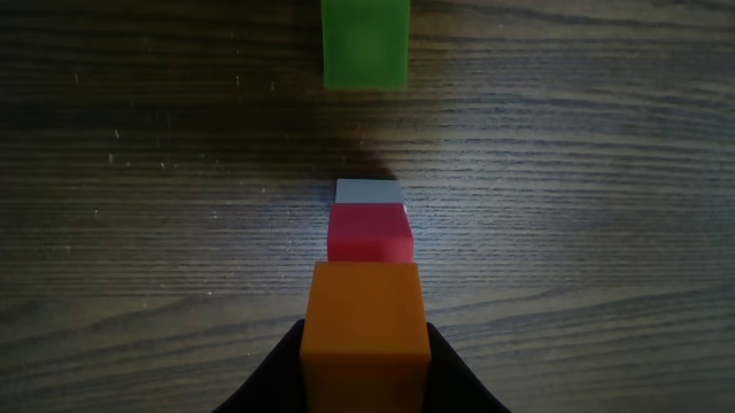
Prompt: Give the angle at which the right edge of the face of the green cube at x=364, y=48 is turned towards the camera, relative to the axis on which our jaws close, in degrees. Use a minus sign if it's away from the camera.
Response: -6

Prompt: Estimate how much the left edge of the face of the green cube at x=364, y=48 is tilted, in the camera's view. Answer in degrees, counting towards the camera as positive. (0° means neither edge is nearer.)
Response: 3

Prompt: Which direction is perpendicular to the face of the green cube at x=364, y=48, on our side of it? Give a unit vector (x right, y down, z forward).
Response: [0.06, 0.38, -0.92]

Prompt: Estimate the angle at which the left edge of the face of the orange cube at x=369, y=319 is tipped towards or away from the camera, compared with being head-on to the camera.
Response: 3° towards

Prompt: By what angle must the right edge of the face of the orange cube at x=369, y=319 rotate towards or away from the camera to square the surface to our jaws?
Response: Turn it 3° towards the camera

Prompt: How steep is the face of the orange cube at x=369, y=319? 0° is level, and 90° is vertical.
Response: 78°

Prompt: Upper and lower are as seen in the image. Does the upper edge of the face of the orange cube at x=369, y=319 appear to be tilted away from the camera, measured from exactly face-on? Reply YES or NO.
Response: YES

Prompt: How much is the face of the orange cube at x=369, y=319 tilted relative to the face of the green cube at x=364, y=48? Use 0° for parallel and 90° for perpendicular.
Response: 77°

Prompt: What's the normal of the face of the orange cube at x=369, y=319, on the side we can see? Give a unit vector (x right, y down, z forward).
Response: [0.04, -0.82, -0.58]

